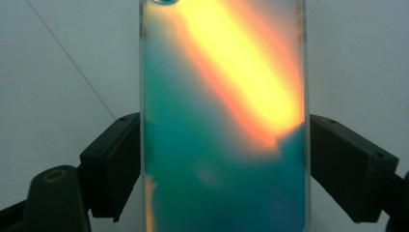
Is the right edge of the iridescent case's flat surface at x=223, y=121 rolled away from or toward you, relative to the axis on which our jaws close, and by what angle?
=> Away from me by 2°.
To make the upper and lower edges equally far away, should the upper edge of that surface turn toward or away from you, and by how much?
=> Turn it toward me by 2°.
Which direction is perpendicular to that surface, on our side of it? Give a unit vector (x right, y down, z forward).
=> (0.04, -0.06, -1.00)
